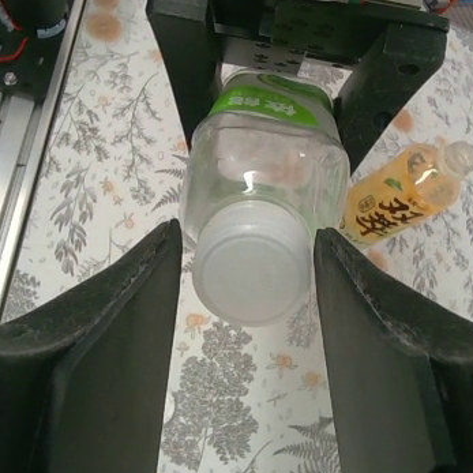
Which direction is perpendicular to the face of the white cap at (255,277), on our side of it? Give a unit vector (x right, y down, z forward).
[-0.03, 0.44, -0.90]
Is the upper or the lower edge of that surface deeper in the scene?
the lower edge
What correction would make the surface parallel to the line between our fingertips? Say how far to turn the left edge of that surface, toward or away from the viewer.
0 degrees
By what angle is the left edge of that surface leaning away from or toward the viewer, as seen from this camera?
0 degrees
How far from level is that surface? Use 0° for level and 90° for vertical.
51 degrees
